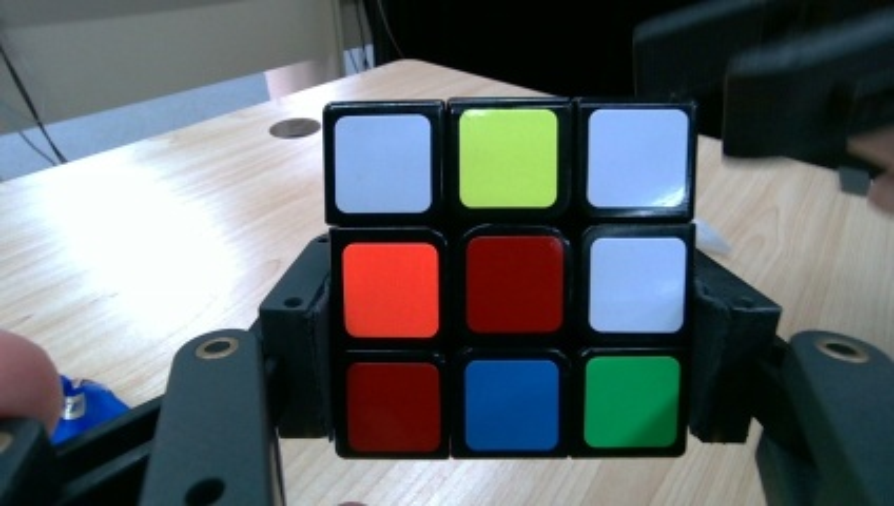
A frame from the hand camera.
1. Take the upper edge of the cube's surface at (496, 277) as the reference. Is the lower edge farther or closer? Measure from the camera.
Farther
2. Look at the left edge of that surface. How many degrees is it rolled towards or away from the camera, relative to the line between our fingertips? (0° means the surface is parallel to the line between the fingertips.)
Away by 2°
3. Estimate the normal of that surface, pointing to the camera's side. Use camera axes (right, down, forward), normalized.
[-0.03, 0.09, -1.00]
